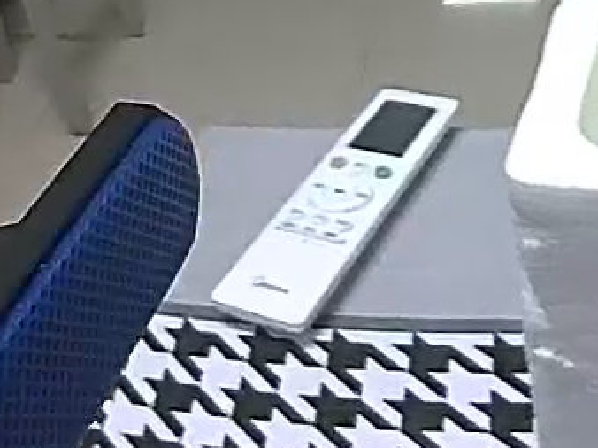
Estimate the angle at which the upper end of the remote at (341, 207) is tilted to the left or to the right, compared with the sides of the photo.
right by 38 deg
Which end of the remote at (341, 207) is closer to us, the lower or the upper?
lower
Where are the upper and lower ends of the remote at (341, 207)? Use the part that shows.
(436, 84) and (247, 329)
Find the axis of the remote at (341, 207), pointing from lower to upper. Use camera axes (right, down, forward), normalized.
(0.49, -0.61, 0.63)
